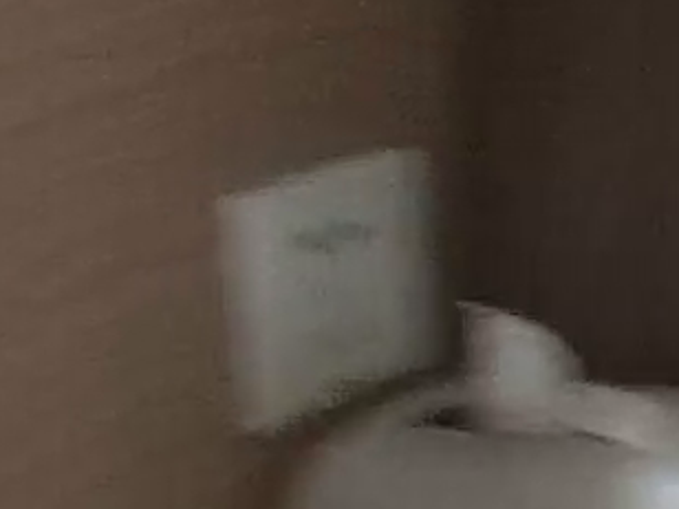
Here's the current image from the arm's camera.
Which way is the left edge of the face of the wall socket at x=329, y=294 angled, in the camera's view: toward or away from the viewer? toward
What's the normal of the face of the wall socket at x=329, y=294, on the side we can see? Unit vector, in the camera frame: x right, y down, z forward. x=0.61, y=0.01, z=-0.79
